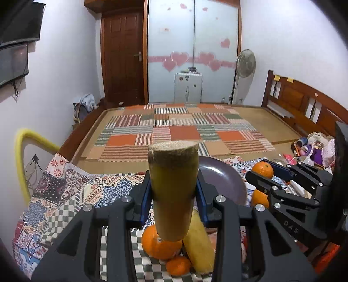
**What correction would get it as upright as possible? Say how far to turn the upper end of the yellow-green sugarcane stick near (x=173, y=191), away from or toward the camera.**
Turn it toward the camera by 17 degrees.

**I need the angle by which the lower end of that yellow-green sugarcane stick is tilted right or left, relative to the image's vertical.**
Left by 1 degree.

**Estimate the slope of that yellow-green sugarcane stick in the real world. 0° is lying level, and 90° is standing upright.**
73 degrees.

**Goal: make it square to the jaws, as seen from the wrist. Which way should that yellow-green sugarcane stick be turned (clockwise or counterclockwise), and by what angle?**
0 degrees.

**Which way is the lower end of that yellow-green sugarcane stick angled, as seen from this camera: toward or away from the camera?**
Away from the camera.

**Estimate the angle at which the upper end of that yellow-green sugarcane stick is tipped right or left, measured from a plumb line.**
Left by 1 degree.

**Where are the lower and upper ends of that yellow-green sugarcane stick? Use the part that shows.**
(x=172, y=241) and (x=174, y=140)

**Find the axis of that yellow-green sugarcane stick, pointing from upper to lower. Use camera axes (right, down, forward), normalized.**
[-0.01, 0.95, 0.31]

